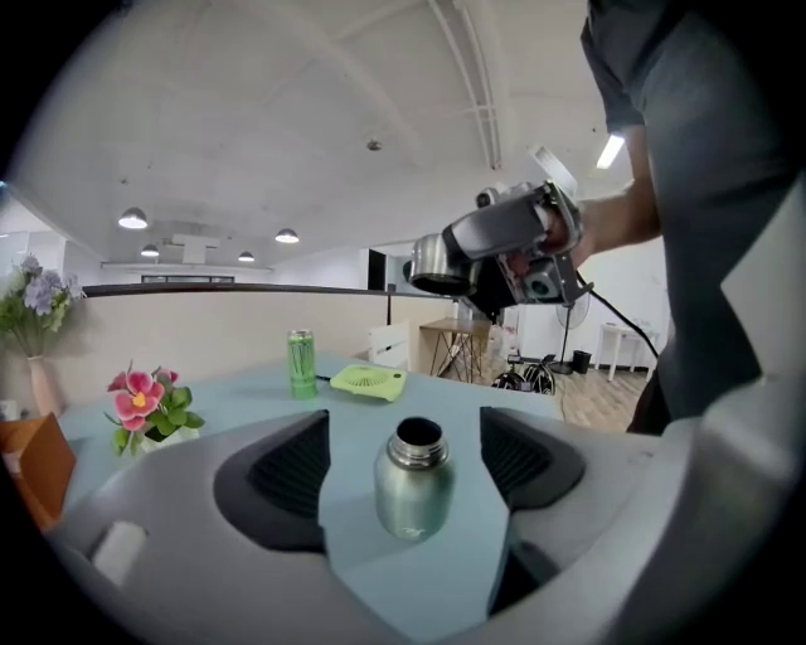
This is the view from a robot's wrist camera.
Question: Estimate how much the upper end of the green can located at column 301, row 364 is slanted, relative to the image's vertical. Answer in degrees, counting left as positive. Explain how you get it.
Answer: Ends: upper column 300, row 330; lower column 305, row 398
Result: 4

